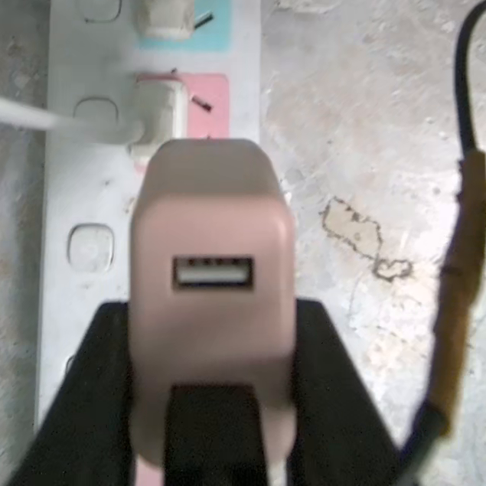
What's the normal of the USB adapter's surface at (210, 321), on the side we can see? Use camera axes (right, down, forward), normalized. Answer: (0.07, 0.37, -0.93)
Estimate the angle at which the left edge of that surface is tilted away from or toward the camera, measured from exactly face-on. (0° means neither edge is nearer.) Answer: Toward the camera by 1 degree
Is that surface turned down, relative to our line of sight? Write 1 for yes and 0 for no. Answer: 1
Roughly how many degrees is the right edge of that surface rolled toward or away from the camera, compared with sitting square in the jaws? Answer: Away from the camera by 1 degree
